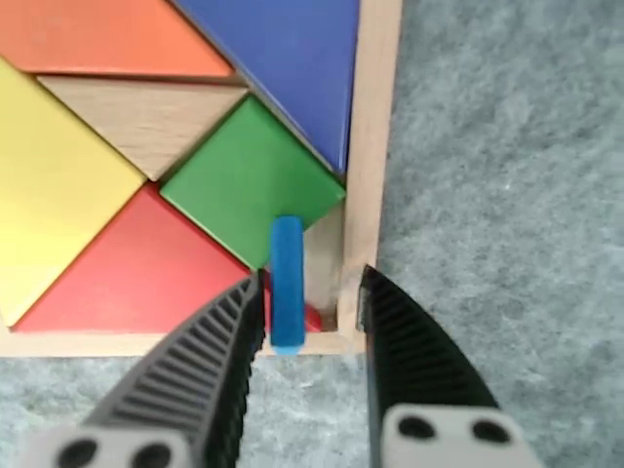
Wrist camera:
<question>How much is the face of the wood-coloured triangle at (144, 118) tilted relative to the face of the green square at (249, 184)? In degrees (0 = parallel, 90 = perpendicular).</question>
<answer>2°</answer>
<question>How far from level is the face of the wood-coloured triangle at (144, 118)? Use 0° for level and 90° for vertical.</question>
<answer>3°</answer>
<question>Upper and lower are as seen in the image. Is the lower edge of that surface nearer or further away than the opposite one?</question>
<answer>Further away</answer>
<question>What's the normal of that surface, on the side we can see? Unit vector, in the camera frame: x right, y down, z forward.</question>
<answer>x=0.09, y=0.43, z=-0.90</answer>
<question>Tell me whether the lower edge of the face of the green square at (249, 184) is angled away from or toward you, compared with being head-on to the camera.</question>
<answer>Away</answer>
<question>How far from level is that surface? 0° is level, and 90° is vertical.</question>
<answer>3°</answer>
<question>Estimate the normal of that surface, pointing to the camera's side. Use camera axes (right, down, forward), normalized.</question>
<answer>x=0.07, y=0.42, z=-0.91</answer>
